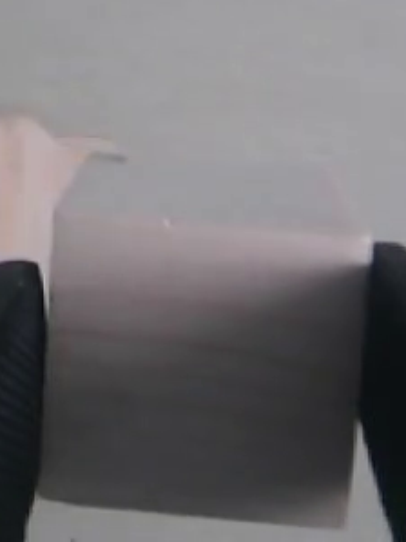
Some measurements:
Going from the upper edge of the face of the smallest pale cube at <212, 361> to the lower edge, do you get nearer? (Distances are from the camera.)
No

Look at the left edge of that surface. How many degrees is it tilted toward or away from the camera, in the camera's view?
0 degrees

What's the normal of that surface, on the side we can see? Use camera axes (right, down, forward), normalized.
[-0.01, 0.23, -0.97]

